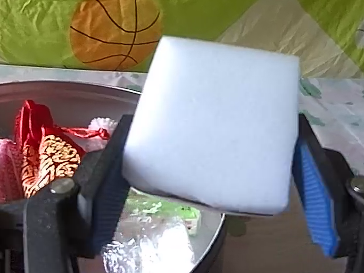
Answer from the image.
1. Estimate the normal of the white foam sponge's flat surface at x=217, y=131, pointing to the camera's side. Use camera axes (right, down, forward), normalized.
[-0.03, -0.32, -0.95]
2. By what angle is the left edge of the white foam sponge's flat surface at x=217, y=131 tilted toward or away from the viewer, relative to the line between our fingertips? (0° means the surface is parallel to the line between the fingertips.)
2° toward the viewer.
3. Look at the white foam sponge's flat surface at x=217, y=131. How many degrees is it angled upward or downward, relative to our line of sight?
20° upward.
